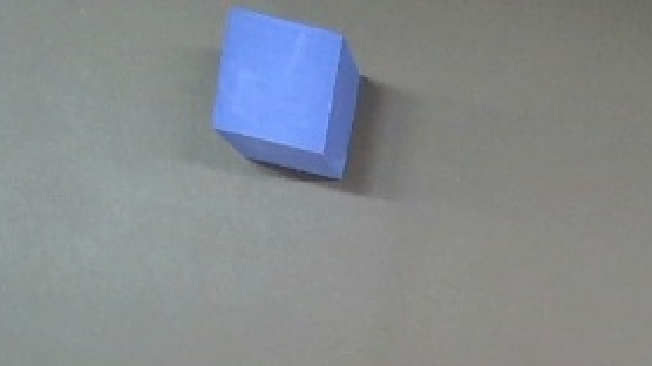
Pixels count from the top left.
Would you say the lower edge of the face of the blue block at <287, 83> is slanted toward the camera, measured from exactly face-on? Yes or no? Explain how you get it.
Normal (right, down, forward): (-0.15, -0.21, -0.97)
Result: Yes
